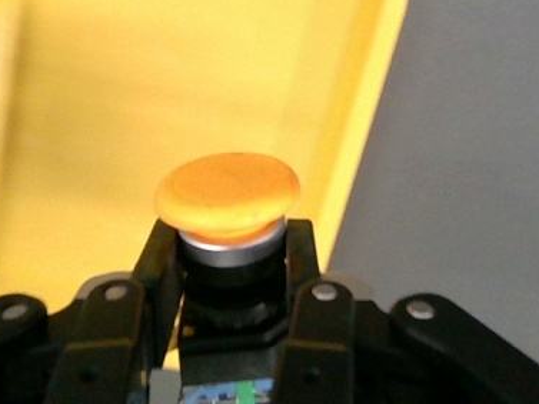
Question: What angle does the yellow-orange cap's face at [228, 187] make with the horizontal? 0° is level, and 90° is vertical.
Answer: 88 deg

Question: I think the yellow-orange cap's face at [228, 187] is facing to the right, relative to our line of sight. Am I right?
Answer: no

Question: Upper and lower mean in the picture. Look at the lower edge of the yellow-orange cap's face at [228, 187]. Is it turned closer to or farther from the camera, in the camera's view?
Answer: closer

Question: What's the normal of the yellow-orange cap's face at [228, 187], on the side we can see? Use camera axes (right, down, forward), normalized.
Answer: x=-0.08, y=-0.85, z=-0.52

